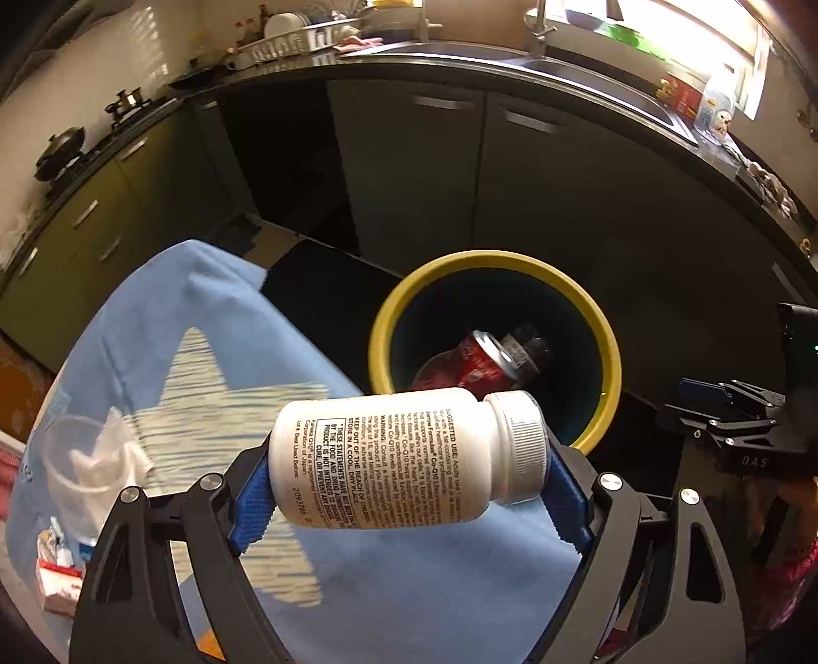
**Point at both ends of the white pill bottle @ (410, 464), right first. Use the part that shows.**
(550, 439) and (268, 470)

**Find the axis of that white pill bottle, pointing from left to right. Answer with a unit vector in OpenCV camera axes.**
x=0.99, y=-0.09, z=0.08

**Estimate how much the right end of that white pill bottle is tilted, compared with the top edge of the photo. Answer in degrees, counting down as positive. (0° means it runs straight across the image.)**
-6

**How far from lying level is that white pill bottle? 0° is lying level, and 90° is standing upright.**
3 degrees

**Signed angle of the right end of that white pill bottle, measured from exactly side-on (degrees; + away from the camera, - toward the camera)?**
3

